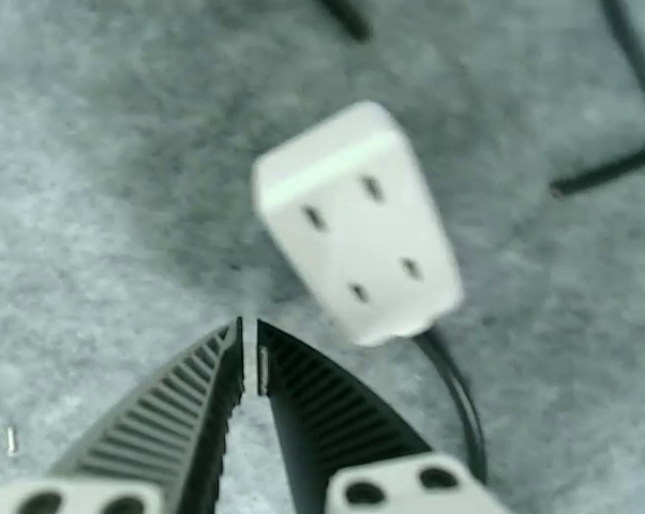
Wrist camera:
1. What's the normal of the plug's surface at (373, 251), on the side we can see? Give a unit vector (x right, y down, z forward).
x=0.14, y=0.49, z=-0.86
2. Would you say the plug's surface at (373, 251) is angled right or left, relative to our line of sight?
Right
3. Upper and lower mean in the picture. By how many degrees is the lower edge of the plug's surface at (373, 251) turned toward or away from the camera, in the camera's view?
29 degrees away from the camera
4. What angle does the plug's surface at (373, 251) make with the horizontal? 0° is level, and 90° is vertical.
5 degrees
